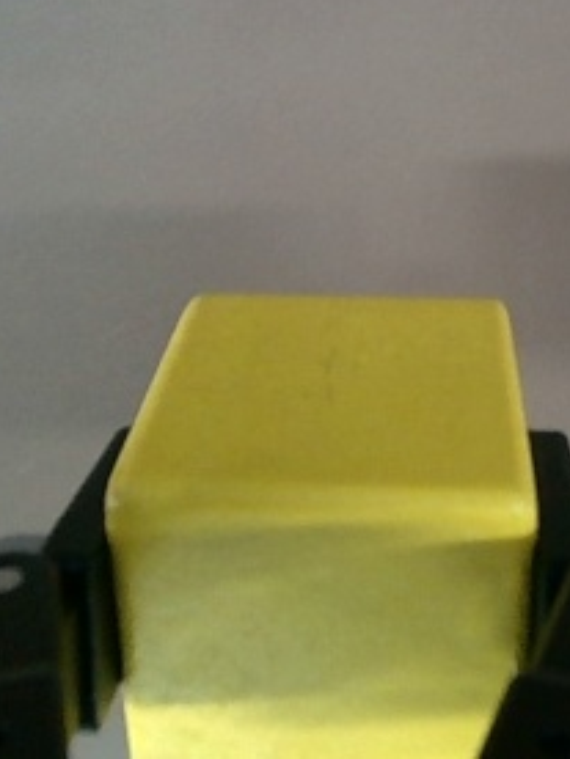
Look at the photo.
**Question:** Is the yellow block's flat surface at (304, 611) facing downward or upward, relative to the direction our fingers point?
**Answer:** downward

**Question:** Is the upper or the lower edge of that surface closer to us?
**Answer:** the upper edge

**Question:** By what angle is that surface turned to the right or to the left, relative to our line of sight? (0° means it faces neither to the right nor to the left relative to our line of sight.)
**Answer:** 8 degrees to the left

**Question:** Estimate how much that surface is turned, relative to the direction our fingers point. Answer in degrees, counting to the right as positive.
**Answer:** -1

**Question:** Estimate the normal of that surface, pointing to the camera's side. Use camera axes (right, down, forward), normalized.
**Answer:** (-0.12, 0.55, -0.83)

